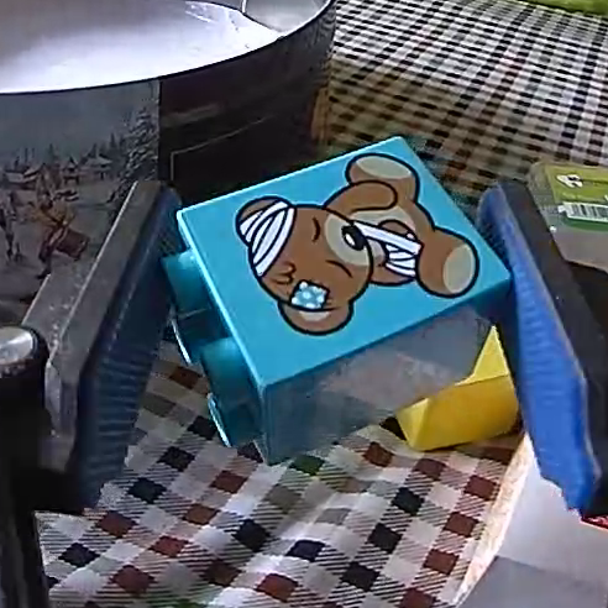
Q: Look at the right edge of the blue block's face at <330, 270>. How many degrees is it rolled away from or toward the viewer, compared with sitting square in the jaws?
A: 2 degrees away
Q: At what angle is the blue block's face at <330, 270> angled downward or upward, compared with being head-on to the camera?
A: 33 degrees up
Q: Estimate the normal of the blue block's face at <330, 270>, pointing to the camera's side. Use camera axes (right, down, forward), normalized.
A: [0.02, -0.50, -0.87]
